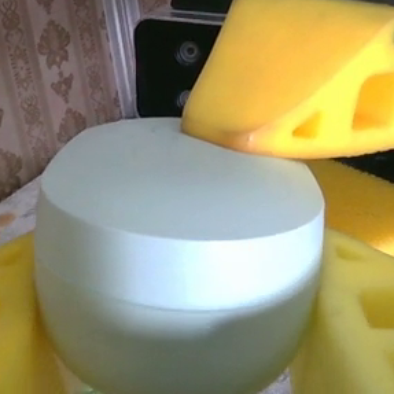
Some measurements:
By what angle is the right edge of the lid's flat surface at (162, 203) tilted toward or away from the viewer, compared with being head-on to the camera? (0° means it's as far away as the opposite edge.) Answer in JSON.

{"direction": "away", "degrees": 7}

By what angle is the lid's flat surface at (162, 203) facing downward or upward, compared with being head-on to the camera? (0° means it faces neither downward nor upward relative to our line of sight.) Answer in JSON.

{"direction": "up", "degrees": 63}

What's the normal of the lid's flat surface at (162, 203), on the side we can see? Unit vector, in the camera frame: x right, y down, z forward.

(0.08, -0.89, -0.44)

